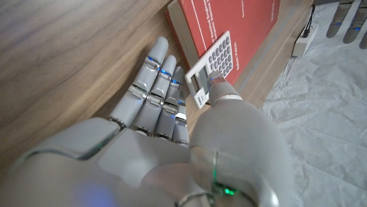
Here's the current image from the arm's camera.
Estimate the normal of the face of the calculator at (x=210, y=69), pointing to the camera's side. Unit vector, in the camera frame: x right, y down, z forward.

x=0.67, y=0.32, z=-0.67

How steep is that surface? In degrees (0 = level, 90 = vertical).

2°

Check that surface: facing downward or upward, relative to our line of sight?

Down

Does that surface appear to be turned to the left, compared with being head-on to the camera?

No

